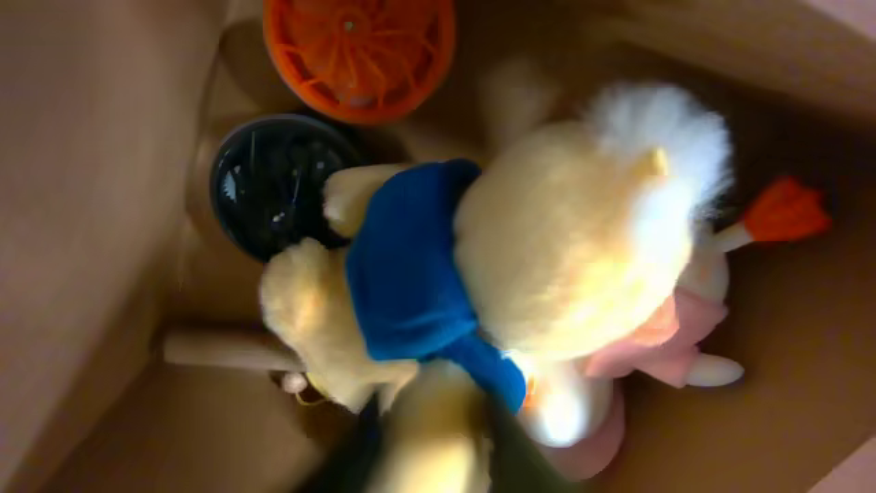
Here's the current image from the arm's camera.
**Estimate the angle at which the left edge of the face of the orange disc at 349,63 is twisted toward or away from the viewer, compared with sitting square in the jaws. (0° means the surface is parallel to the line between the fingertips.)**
toward by 4°

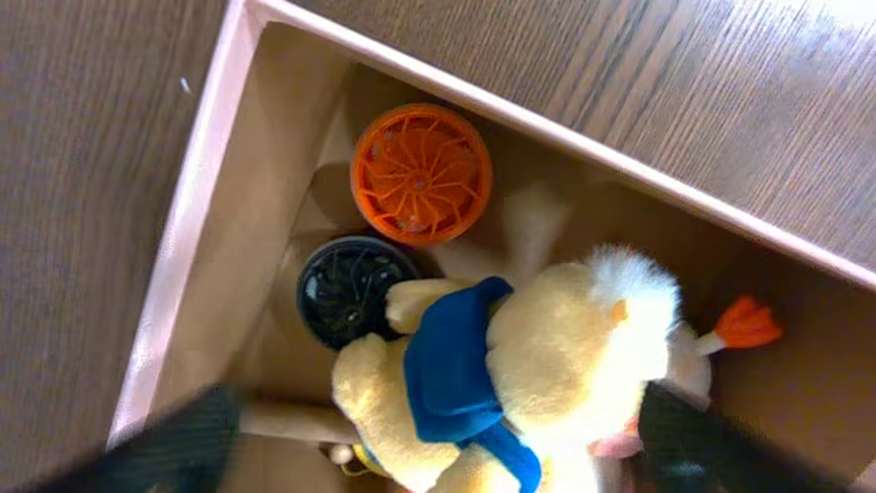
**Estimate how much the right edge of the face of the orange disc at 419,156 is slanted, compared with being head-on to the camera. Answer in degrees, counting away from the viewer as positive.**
-4

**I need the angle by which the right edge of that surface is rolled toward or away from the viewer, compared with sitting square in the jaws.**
toward by 2°

